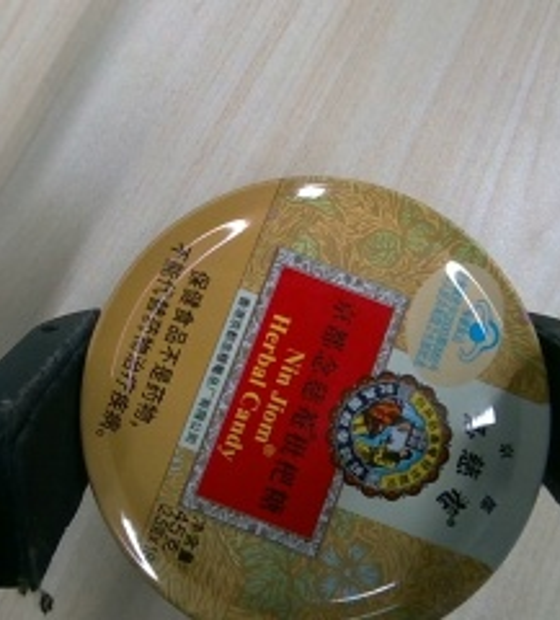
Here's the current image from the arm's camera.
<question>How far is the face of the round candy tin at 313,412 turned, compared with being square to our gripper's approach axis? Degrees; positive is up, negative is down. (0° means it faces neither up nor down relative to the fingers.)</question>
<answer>21</answer>
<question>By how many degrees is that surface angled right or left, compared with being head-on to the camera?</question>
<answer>5° right</answer>
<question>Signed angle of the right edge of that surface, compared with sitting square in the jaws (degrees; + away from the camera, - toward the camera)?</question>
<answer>0</answer>
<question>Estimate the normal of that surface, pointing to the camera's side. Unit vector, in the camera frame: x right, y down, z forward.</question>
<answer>x=0.04, y=-0.06, z=-1.00</answer>
